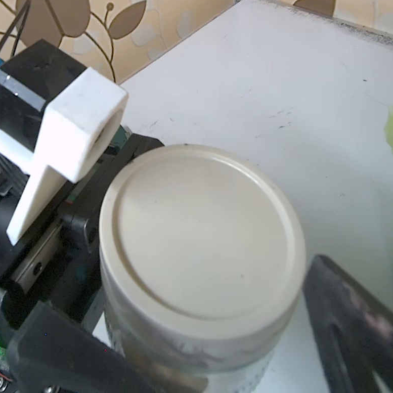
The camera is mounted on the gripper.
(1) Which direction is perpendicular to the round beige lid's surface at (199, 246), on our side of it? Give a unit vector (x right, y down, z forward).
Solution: [0.12, -0.56, -0.82]
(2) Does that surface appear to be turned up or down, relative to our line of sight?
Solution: Up.
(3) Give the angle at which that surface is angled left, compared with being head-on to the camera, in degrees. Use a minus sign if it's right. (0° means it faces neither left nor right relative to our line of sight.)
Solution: -8
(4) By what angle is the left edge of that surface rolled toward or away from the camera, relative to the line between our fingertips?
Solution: Away by 1 degree.
